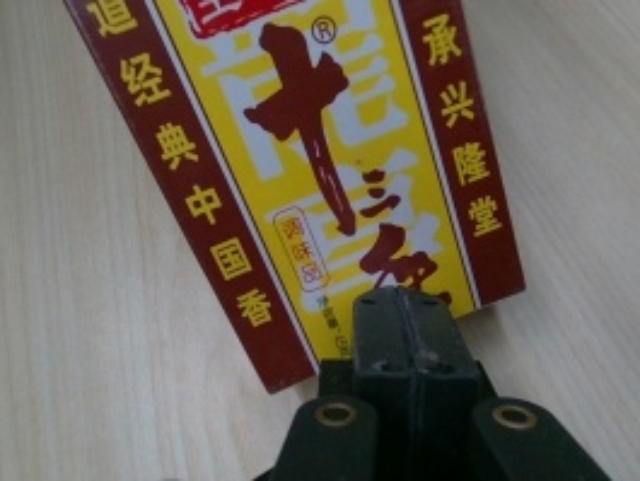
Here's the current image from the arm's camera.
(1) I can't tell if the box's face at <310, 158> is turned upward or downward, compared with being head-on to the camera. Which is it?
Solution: Downward.
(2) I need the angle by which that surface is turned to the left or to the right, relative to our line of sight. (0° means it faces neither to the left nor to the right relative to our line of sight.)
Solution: To the right by 6°.
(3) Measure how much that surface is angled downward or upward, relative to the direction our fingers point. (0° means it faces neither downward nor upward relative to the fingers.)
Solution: Downward by 5°.
